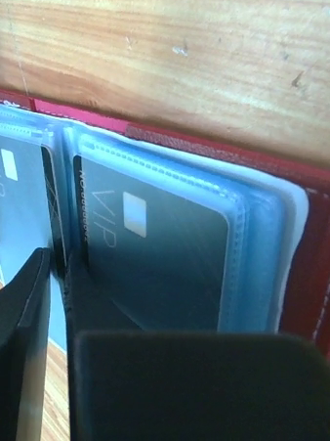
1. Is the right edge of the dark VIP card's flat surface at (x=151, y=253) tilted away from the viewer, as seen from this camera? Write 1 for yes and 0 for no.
0
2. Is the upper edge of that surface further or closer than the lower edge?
closer
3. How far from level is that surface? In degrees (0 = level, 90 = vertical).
3 deg
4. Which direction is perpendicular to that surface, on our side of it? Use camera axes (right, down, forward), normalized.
(-0.63, 0.33, -0.70)
